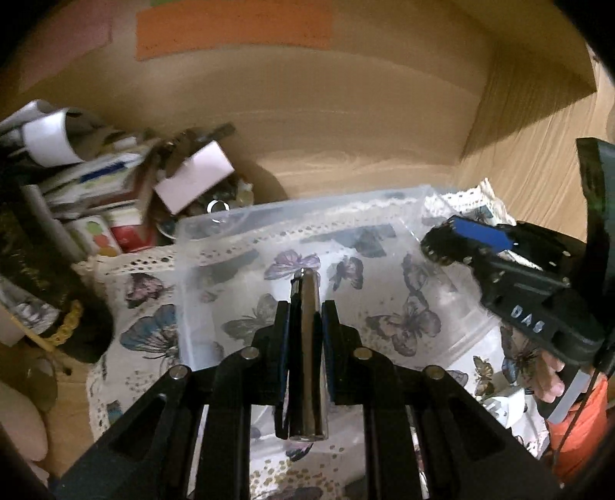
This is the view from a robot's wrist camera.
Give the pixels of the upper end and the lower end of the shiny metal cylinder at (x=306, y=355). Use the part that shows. (x=305, y=268) and (x=306, y=441)
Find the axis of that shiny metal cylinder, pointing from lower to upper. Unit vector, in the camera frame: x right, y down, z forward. x=-0.01, y=-0.59, z=0.81
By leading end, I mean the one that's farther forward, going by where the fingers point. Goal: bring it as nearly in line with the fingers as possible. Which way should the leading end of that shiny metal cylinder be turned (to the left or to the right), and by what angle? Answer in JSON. {"turn": "none", "degrees": 0}
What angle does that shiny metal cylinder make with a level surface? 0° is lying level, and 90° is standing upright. 11°
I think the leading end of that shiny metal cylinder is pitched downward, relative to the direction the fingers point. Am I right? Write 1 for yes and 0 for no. 0
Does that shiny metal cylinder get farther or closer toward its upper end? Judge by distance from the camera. farther
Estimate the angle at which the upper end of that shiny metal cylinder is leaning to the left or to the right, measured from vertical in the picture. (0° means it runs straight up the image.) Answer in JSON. {"direction": "none", "degrees": 0}
